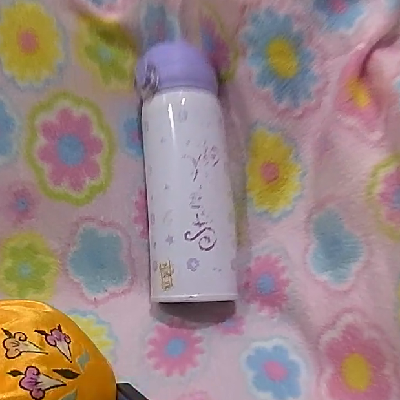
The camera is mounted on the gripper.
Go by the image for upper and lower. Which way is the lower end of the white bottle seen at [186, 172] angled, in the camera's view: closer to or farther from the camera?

closer

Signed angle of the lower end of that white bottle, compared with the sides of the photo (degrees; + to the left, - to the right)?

-6

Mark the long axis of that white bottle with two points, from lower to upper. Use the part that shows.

[196, 306] and [166, 40]

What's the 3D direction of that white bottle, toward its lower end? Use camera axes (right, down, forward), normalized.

[0.09, 0.96, -0.26]

